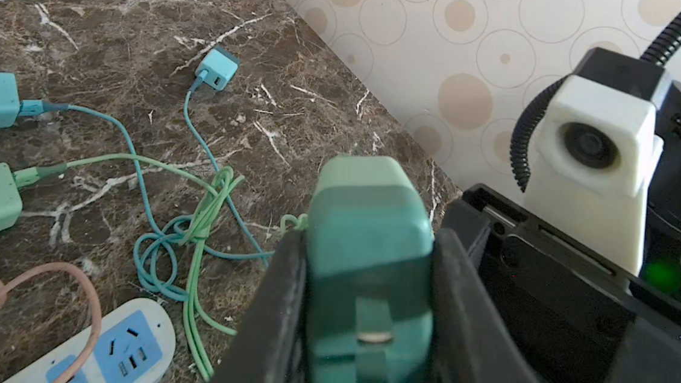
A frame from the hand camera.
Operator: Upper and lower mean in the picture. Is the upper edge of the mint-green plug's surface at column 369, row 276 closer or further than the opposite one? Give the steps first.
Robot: Normal (right, down, forward): [-0.02, 0.14, -0.99]
Result: Closer
